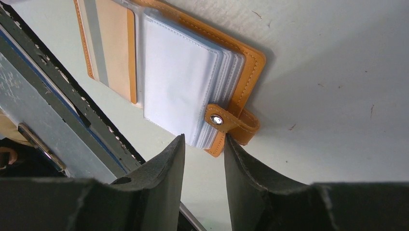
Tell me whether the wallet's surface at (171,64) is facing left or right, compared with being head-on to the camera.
left
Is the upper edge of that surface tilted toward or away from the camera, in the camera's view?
toward the camera
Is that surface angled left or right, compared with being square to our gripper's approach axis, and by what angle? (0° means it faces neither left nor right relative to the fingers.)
34° left
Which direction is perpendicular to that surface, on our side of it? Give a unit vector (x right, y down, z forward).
x=-0.55, y=0.52, z=-0.66
